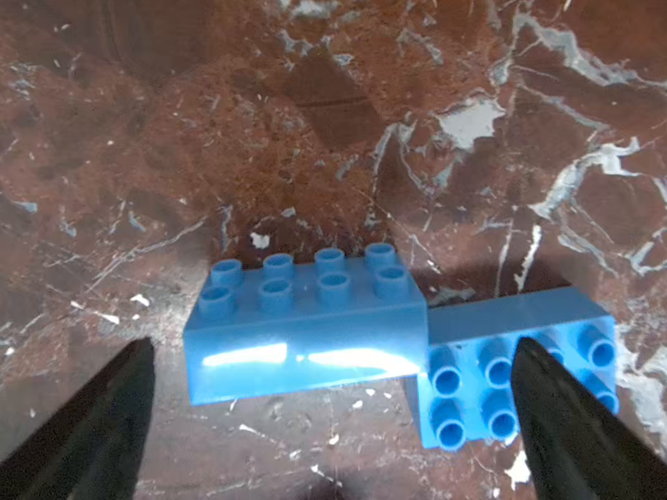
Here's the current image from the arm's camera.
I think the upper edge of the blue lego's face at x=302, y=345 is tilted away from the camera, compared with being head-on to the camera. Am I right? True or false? False
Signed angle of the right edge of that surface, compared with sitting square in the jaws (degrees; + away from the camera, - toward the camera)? 5
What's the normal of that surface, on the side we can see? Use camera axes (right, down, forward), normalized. [0.10, 0.38, -0.92]
